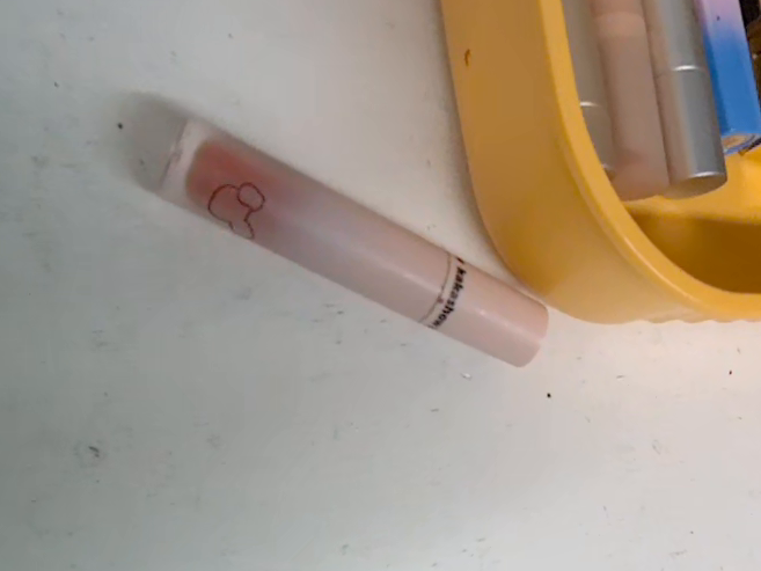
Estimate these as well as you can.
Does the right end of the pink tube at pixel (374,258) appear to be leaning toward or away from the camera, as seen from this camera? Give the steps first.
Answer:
Ends: right (541,344); left (170,155)
Axis, left to right (right, down, forward): [0.89, 0.40, 0.24]
Result: away
